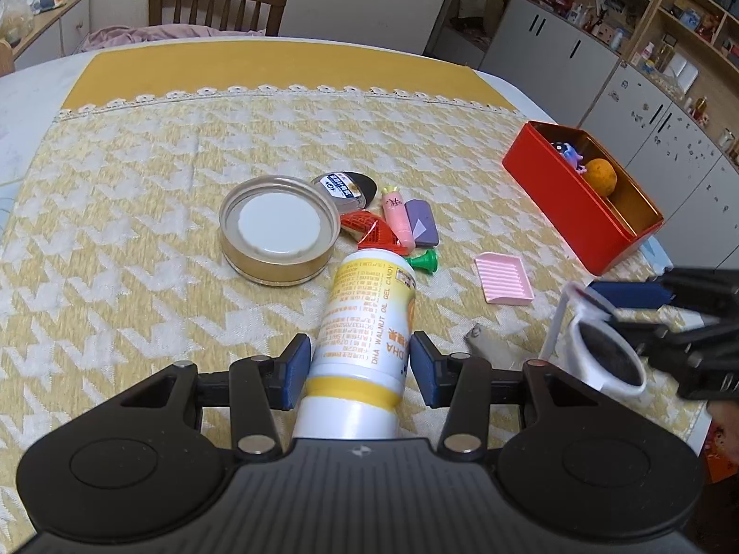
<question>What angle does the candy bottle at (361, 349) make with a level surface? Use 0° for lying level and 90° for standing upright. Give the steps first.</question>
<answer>Ends: upper (378, 248); lower (343, 449)
Axis, lower to upper (right, down, forward): (0.14, -0.78, 0.61)
Up: (0.28, -0.55, -0.79)
Result: 1°</answer>
